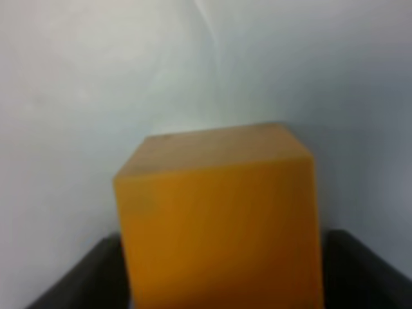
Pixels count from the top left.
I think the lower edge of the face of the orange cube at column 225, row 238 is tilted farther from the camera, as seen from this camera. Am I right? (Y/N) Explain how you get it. Normal (right, down, forward): [0.02, 0.26, -0.97]
Result: Y
